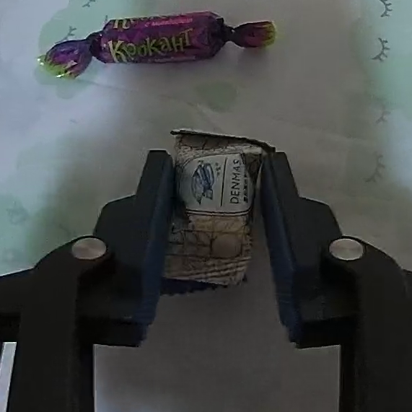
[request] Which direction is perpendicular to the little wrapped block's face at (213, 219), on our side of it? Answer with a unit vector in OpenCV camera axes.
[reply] [-0.05, -0.06, -1.00]
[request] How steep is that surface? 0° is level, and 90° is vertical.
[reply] 16 degrees
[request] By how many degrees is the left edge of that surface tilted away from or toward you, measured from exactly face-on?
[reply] away by 2 degrees
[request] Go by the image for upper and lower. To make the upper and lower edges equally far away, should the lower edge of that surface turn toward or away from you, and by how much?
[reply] turn it away from me by 1 degree
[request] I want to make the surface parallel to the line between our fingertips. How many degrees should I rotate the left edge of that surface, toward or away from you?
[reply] turn it toward me by 2 degrees
